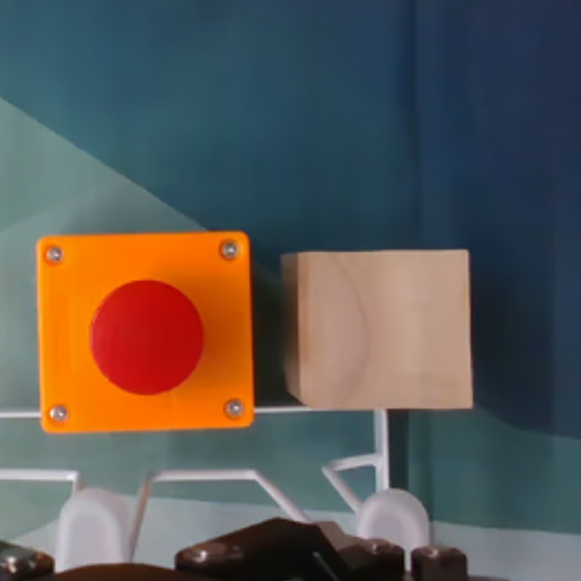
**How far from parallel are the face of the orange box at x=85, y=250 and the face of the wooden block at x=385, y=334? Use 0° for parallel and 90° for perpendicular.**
7°

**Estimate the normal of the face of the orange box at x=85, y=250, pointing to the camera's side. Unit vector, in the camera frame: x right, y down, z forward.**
(0.15, 0.03, -0.99)

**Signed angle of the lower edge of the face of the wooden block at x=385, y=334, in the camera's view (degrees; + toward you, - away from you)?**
-7

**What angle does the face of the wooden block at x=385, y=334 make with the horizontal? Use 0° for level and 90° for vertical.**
9°

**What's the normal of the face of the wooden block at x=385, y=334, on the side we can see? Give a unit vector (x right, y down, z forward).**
(0.04, 0.08, -1.00)

